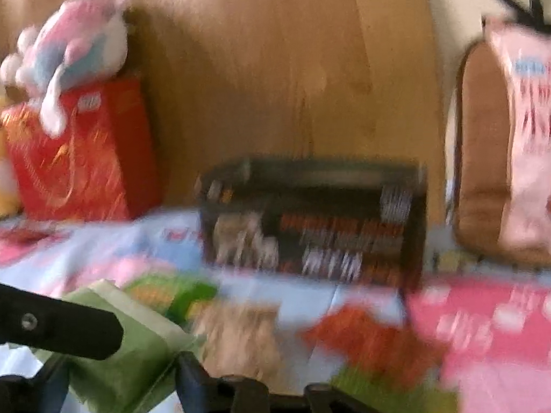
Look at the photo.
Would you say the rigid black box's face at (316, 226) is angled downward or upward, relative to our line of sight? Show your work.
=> Normal (right, down, forward): [-0.34, 0.24, -0.91]
Result: Down
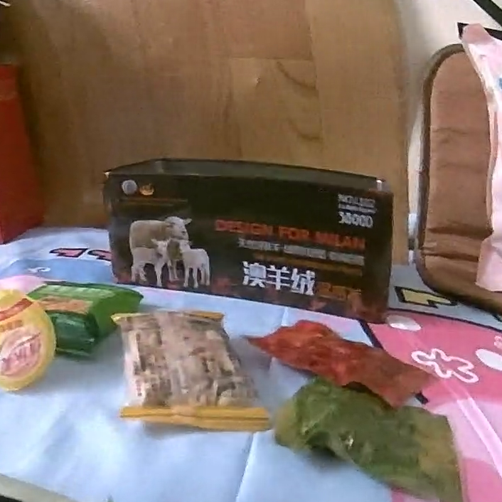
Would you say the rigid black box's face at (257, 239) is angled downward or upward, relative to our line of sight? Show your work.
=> Normal (right, down, forward): [-0.20, 0.21, -0.96]
Result: Down
